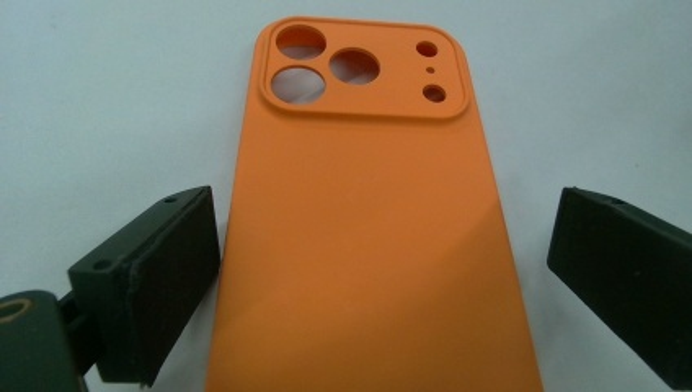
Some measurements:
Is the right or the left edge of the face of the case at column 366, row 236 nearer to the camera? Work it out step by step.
Normal (right, down, forward): [0.08, -0.43, -0.90]
Result: Left.
